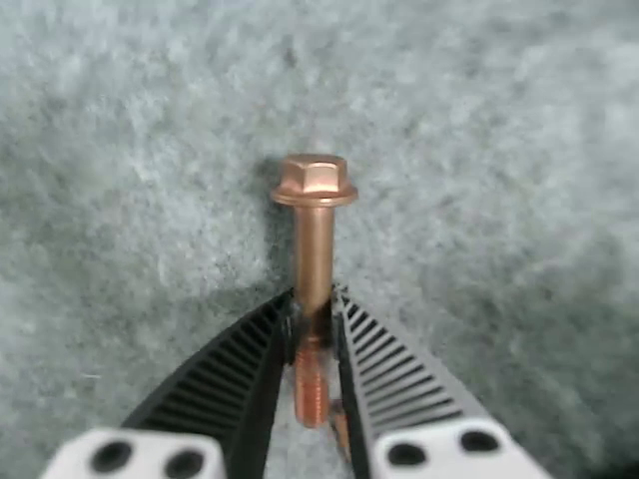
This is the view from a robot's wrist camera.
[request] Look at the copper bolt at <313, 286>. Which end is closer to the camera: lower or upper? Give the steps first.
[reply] Ends: upper <314, 155>; lower <312, 426>
Axis, lower to upper (right, down, forward): [0.01, -0.92, -0.40]
Result: the upper end
